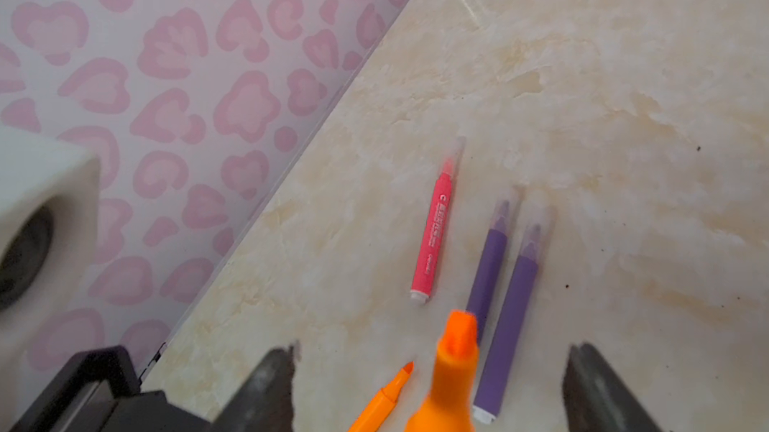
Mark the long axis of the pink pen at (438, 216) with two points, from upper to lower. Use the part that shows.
(457, 136) and (418, 301)
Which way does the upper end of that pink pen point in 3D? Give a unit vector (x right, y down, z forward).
[0.29, -0.86, 0.43]
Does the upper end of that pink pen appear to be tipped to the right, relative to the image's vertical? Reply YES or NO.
YES
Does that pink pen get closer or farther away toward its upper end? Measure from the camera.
Farther away.
